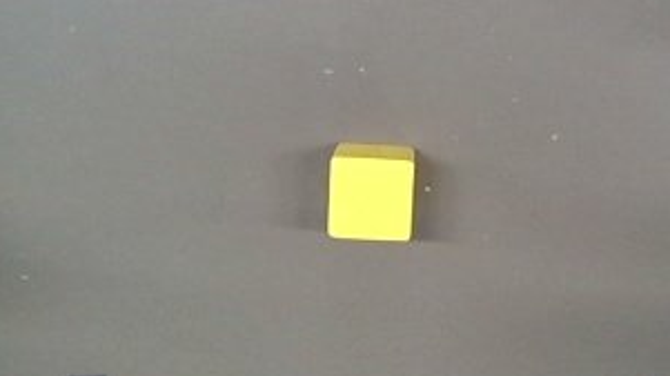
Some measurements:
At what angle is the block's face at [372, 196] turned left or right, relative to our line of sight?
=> Left by 5°.
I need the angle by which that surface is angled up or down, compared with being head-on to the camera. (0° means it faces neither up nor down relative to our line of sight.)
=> Down by 13°.
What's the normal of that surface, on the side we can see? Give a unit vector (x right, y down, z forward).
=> [-0.12, 0.22, -0.97]
